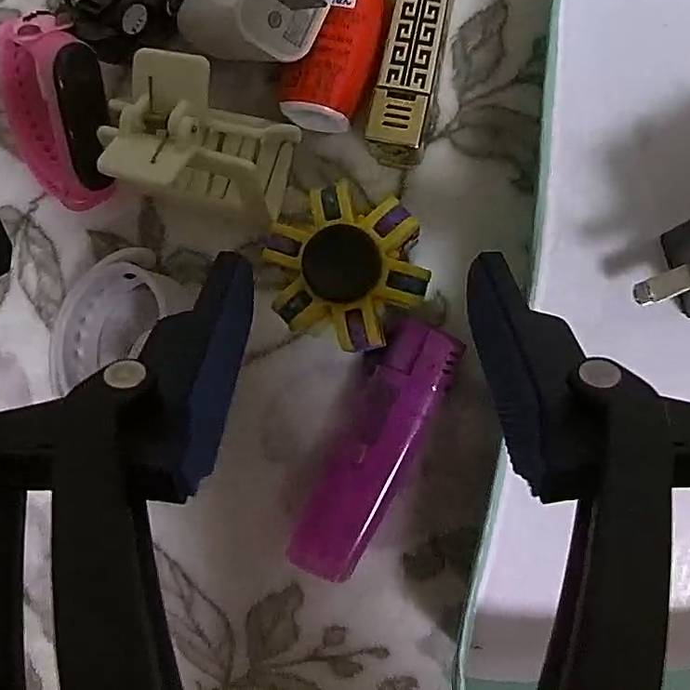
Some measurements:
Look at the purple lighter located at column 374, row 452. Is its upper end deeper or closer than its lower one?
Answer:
Closer.
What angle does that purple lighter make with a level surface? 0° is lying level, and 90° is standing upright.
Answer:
1 degree.
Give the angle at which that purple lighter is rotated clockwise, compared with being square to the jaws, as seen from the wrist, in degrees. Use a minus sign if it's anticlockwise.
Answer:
26
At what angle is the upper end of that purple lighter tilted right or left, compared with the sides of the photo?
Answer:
25 degrees right.
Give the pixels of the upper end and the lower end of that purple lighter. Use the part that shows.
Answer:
column 430, row 325 and column 312, row 574
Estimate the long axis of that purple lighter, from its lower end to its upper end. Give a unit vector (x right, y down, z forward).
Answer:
x=0.39, y=-0.91, z=-0.12
